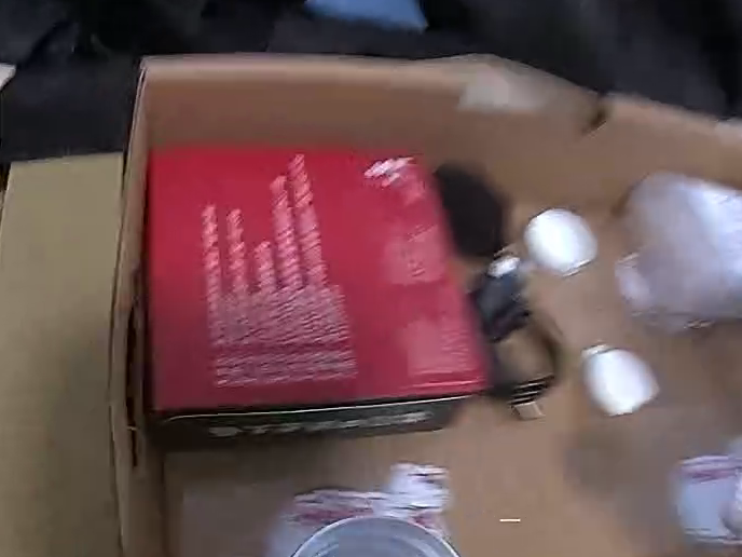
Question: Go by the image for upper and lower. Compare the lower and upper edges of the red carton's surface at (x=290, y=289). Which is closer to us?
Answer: Lower.

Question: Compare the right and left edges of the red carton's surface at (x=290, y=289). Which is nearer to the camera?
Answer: Left.

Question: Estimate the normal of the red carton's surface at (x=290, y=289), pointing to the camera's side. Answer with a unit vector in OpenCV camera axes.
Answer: (0.24, -0.55, -0.80)

